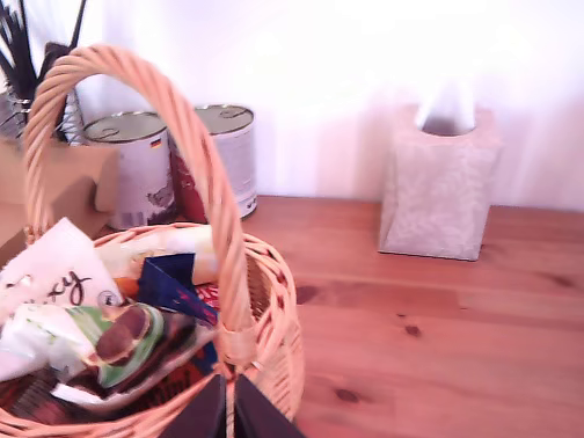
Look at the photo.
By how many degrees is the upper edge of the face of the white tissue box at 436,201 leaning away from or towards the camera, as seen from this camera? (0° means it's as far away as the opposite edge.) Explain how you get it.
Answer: Normal (right, down, forward): x=-0.19, y=0.46, z=-0.87
Result: 26° towards.
